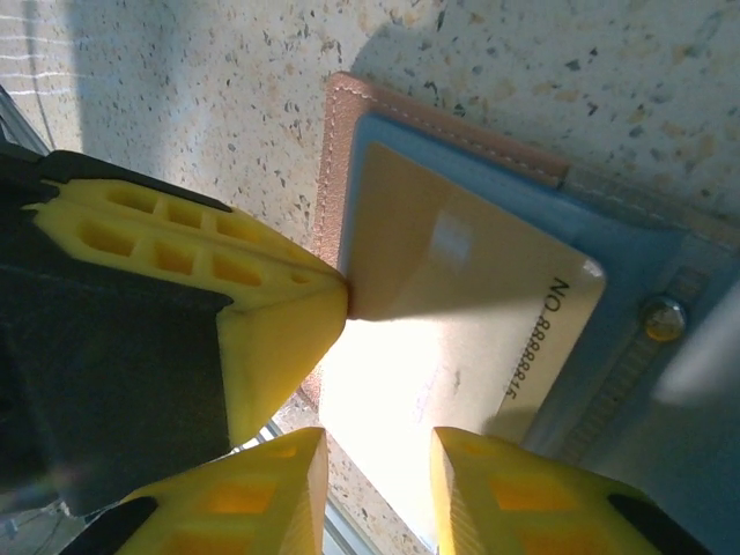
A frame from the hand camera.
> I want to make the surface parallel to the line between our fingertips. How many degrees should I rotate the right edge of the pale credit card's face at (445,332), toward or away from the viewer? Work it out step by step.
Normal (right, down, forward): x=-0.76, y=0.23, z=-0.60
Line between the fingertips: x=1.00, y=-0.01, z=-0.01
Result: turn it 49° away from the viewer
